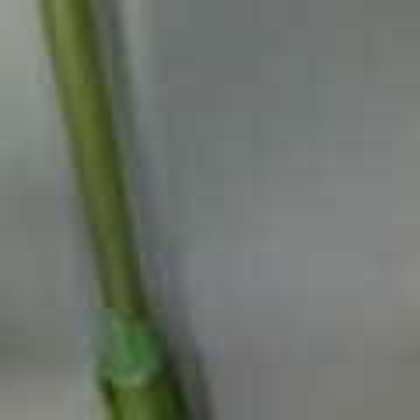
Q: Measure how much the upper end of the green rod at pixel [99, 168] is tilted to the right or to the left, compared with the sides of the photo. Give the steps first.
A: Ends: upper [62, 0]; lower [130, 319]
Result: left by 12 deg
